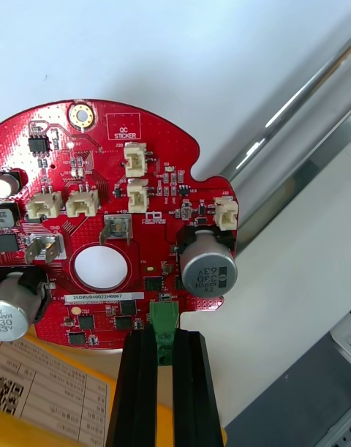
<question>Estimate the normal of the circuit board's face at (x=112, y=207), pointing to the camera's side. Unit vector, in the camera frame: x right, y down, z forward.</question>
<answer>x=0.08, y=0.44, z=-0.89</answer>
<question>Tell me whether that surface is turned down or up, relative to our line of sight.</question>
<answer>Down</answer>
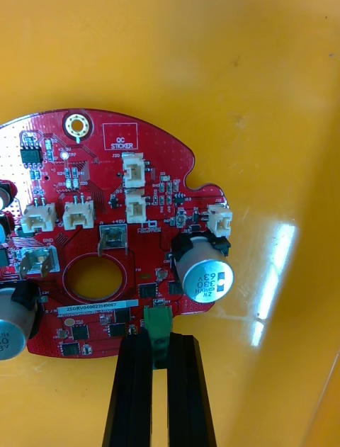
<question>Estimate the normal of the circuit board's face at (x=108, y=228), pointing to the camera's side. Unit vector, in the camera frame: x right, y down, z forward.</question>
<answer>x=0.20, y=0.33, z=-0.92</answer>
